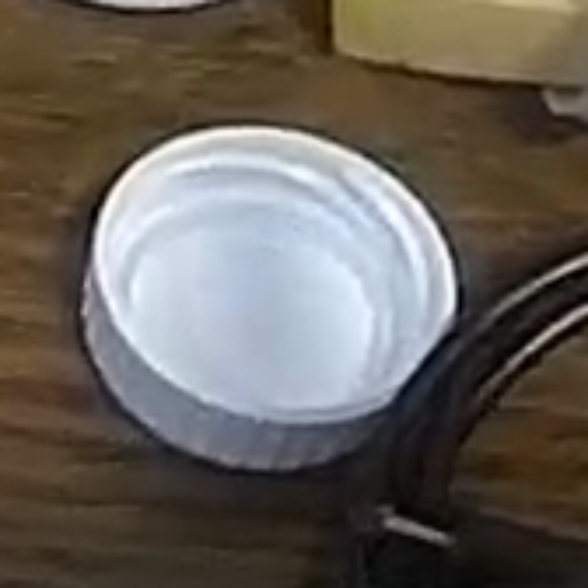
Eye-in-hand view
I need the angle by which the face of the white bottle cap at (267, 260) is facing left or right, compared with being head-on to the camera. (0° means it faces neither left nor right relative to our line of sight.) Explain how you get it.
Normal (right, down, forward): (0.22, -0.51, -0.83)
Result: 15 deg right
